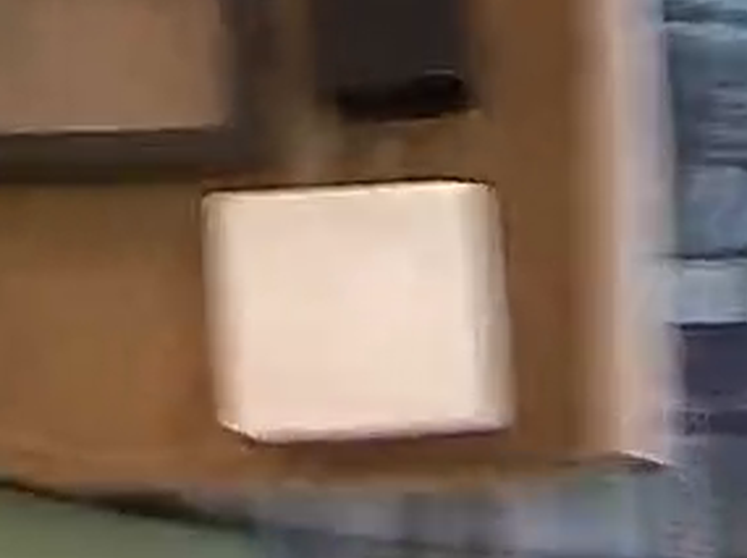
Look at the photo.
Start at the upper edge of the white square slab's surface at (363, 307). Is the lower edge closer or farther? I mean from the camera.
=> Closer
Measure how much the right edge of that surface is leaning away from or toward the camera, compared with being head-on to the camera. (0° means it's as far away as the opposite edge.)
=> Toward the camera by 4°
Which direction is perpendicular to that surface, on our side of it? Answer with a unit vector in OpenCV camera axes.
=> [-0.06, -0.20, -0.98]
